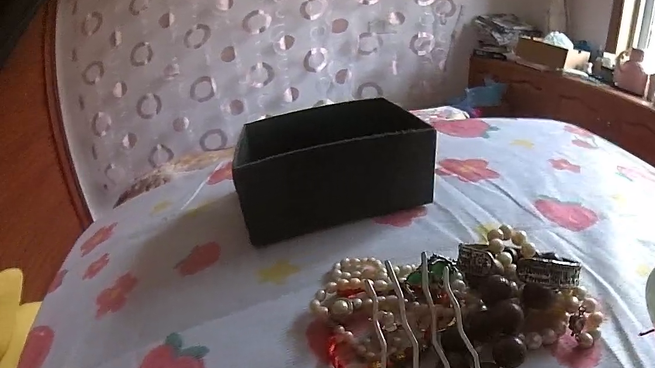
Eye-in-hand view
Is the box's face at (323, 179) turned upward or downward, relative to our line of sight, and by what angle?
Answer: 22° downward
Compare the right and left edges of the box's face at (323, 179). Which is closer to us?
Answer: the left edge
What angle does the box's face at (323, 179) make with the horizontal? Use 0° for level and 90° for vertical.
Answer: 89°
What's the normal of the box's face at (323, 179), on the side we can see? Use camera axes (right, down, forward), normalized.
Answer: x=0.16, y=0.39, z=-0.91
